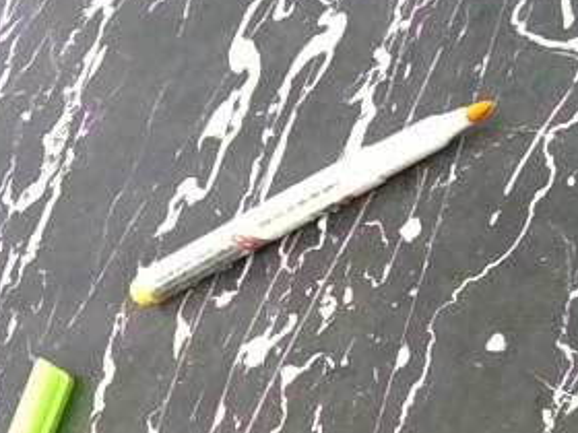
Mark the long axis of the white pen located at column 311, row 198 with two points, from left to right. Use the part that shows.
column 131, row 296 and column 491, row 102
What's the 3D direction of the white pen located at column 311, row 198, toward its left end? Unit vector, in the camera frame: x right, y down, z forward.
[-0.73, 0.40, 0.56]
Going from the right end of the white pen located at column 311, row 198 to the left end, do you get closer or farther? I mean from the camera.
farther
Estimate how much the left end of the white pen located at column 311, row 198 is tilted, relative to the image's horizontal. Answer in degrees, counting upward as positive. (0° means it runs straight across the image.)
-28
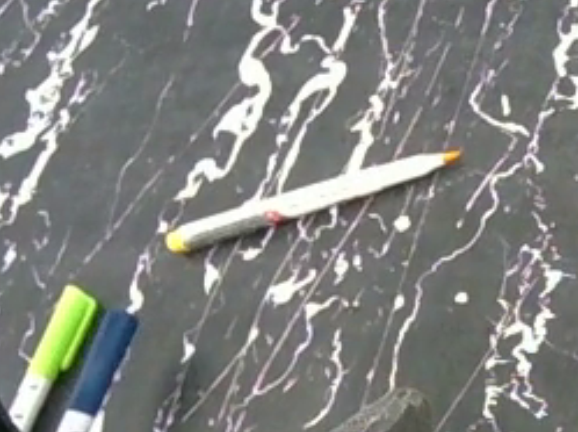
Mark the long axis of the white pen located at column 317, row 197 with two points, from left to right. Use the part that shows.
column 166, row 243 and column 459, row 154
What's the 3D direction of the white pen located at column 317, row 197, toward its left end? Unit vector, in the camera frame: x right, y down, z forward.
[-0.84, 0.28, 0.47]
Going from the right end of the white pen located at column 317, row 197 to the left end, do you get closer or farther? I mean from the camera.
farther
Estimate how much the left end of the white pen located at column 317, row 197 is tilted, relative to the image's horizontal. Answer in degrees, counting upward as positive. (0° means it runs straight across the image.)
-17
